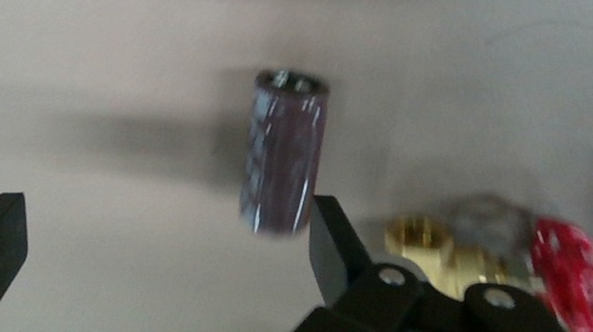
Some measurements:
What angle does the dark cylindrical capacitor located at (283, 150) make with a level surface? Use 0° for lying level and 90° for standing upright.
3 degrees
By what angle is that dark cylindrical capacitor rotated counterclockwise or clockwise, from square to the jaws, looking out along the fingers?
5 degrees clockwise
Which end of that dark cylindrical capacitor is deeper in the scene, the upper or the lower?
Lower
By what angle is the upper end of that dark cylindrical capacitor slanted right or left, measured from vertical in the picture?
7 degrees right
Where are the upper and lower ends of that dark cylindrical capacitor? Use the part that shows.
(292, 70) and (273, 235)
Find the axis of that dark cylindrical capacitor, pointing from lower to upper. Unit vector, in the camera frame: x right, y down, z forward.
(0.13, -0.90, -0.41)
